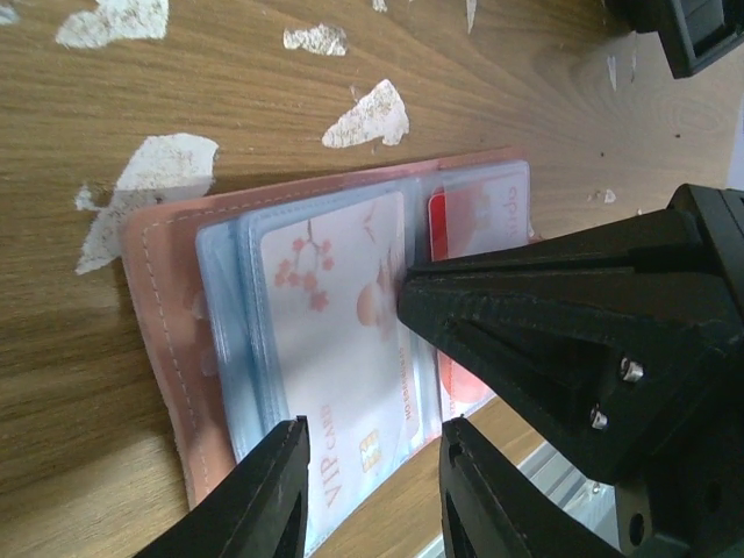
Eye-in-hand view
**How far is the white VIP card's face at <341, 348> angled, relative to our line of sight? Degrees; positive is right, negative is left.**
47

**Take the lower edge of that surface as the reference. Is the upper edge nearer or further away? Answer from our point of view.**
nearer

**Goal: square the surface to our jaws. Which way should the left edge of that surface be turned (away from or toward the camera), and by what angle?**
turn it away from the camera by 49°

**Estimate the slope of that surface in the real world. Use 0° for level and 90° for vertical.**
5°

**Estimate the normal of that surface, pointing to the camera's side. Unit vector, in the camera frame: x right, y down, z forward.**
(0.75, 0.13, -0.64)

